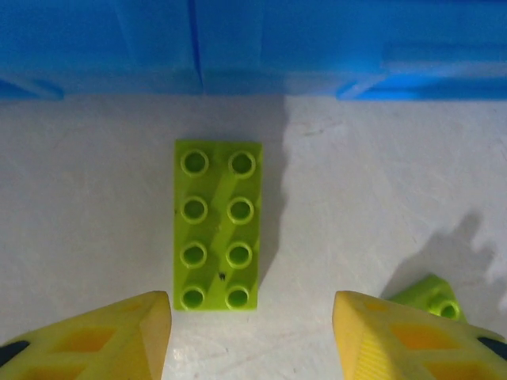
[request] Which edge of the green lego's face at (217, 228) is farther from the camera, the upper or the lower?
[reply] lower
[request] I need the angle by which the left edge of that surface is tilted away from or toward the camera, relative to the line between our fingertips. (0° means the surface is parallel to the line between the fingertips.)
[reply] 5 degrees toward
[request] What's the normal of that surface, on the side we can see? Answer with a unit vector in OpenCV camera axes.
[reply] x=0.09, y=0.11, z=-0.99
